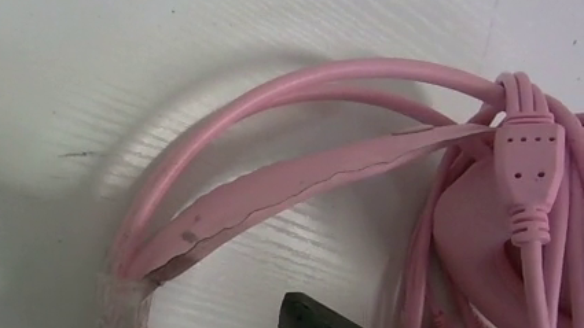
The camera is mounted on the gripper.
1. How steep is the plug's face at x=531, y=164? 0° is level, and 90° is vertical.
47°
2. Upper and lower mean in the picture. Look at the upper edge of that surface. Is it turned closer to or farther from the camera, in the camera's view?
farther
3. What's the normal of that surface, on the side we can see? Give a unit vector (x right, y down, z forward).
x=-0.20, y=-0.28, z=-0.94
